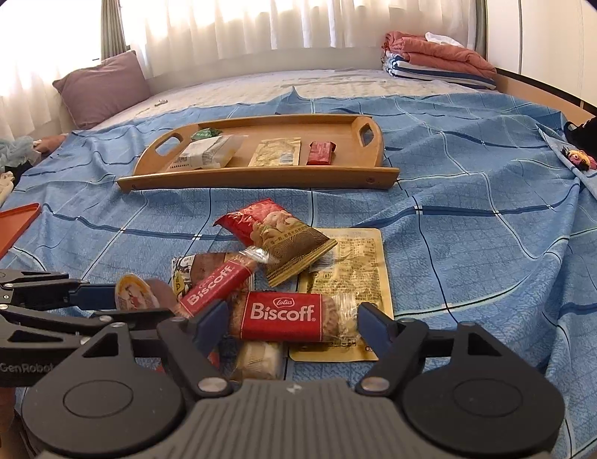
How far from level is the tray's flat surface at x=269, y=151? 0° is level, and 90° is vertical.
3°
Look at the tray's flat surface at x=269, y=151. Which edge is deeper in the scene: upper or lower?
the upper edge
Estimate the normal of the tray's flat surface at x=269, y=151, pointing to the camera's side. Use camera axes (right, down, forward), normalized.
[-0.03, -0.81, -0.58]
